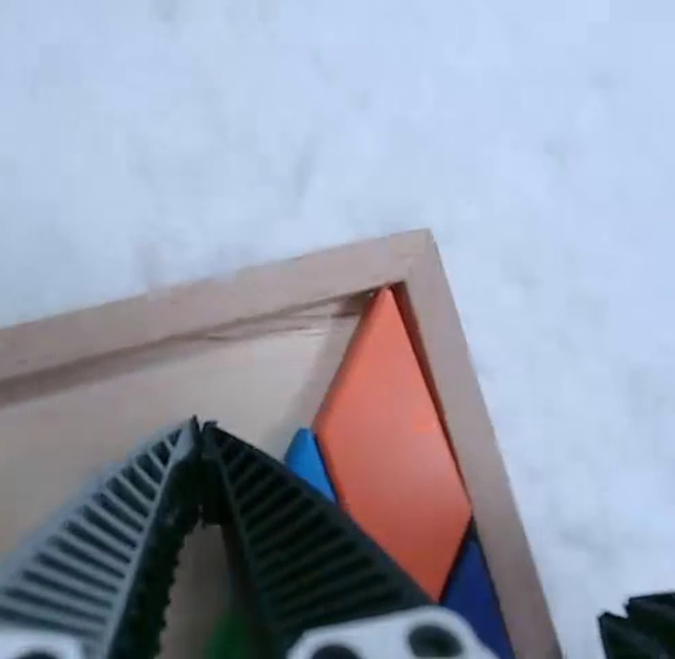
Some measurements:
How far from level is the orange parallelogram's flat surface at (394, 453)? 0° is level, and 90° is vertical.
1°
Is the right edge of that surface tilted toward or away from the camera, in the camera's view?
away from the camera
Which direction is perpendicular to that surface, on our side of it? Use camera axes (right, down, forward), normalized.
(0.30, -0.21, -0.93)
